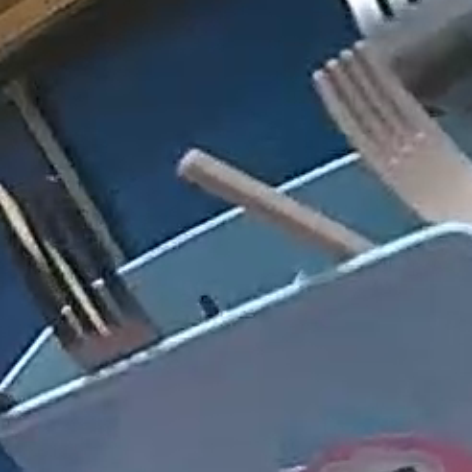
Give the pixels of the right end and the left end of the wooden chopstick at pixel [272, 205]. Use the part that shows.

[365, 252] and [179, 159]

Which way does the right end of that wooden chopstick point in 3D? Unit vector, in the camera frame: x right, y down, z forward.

[0.88, 0.45, 0.14]

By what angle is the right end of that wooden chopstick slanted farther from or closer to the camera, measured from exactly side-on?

farther from the camera by 9°

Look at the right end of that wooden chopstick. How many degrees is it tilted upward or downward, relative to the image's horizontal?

downward by 27°

